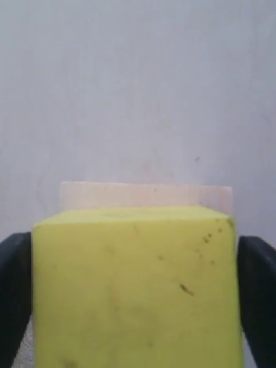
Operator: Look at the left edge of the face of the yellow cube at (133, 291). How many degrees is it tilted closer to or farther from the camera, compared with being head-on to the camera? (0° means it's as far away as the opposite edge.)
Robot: closer by 4 degrees
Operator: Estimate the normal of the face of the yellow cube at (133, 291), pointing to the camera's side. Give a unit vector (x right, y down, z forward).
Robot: (0.08, -0.07, -0.99)
